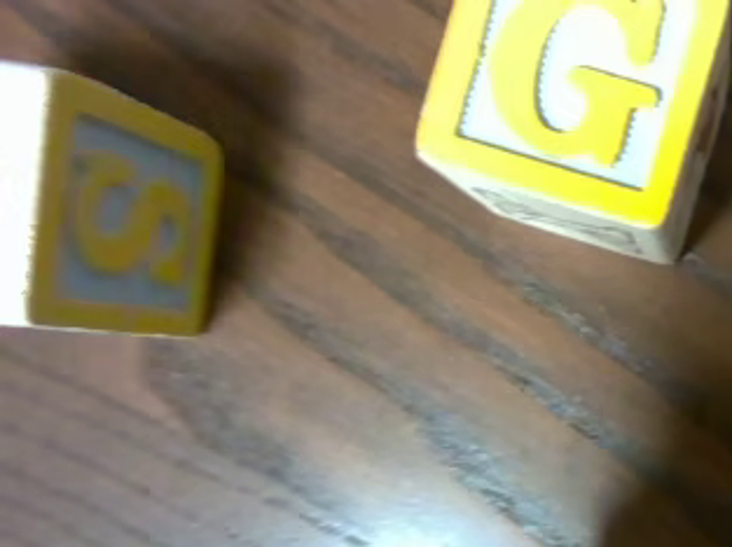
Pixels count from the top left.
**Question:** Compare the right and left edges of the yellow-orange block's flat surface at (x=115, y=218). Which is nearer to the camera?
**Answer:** Left.

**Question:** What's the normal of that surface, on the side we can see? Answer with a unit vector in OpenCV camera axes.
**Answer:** x=0.90, y=0.12, z=-0.41

